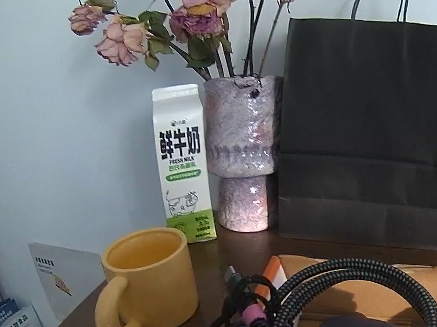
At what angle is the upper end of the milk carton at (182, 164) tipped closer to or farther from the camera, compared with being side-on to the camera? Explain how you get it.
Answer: Ends: upper (176, 85); lower (194, 243)
Axis, lower to upper (right, down, forward): [-0.11, -0.98, -0.17]
Result: Closer to the camera by 10°
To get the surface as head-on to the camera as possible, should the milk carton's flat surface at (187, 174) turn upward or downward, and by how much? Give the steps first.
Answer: Normal (right, down, forward): [0.20, 0.17, -0.96]
Result: Turn it upward by 11°
